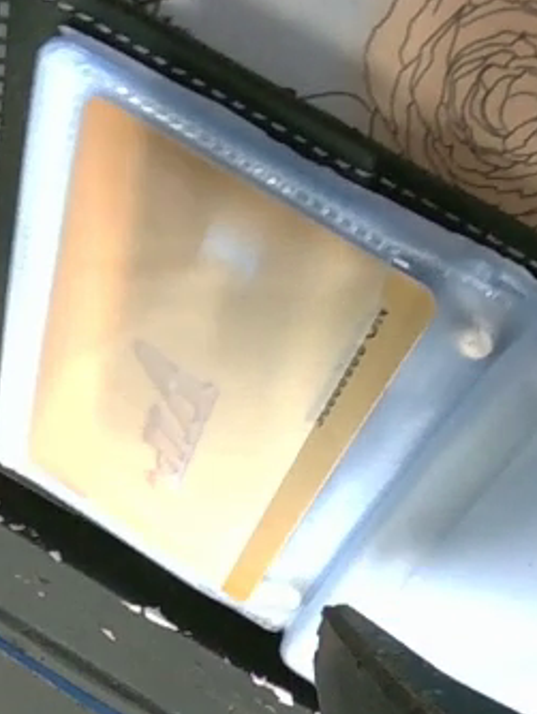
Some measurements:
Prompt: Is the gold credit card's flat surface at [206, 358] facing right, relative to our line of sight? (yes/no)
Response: No

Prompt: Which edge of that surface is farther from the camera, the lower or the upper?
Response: Lower

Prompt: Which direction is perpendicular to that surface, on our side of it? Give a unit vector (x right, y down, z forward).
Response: x=-0.42, y=0.55, z=-0.72

